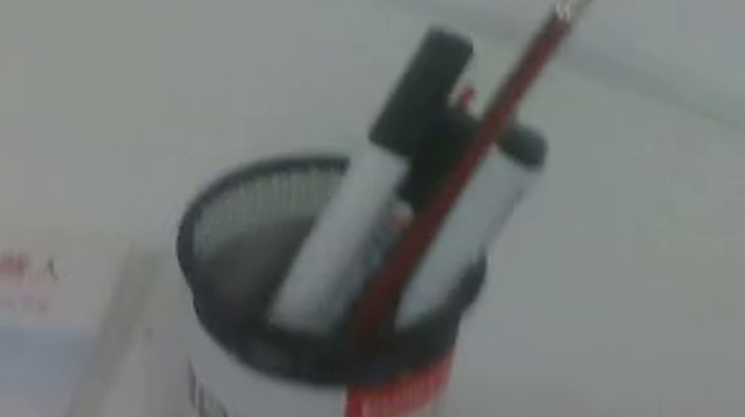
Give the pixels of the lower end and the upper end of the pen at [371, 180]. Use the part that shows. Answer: [286, 330] and [455, 32]
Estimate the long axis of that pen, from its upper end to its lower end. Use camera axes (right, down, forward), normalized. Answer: x=-0.49, y=0.86, z=0.18
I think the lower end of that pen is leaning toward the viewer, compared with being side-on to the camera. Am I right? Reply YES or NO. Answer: NO
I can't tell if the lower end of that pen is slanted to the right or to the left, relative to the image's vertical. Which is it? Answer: Left.
